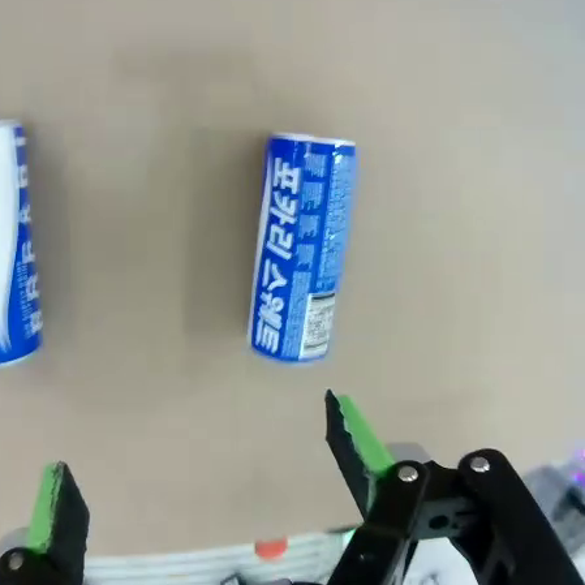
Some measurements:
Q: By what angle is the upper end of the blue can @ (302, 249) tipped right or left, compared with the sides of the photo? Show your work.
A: Ends: upper (312, 135); lower (287, 362)
Result: 6° right
